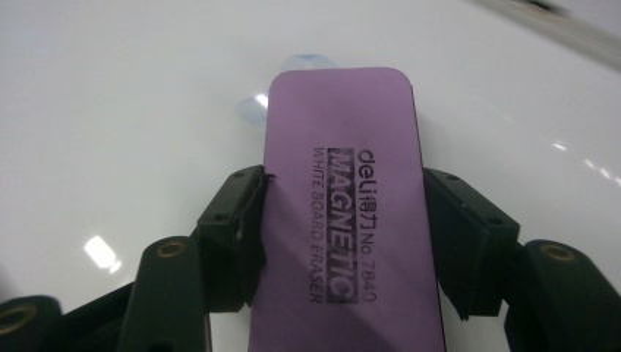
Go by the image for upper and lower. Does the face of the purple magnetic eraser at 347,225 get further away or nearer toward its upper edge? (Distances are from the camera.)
Further away
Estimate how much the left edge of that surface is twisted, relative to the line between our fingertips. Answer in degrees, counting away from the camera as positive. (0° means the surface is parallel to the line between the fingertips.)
5
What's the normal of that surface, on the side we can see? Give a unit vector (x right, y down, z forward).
(-0.08, -0.32, -0.94)
